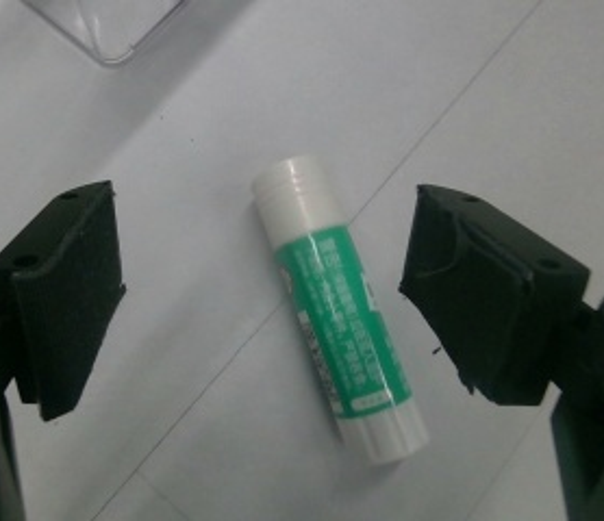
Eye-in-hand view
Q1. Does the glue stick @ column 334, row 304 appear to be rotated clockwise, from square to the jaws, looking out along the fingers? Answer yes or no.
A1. No

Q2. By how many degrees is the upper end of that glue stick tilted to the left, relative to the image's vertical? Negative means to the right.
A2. 21

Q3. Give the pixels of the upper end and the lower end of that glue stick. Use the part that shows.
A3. column 280, row 162 and column 394, row 461

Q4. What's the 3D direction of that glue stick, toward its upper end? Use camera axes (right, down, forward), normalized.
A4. (-0.34, -0.93, 0.13)

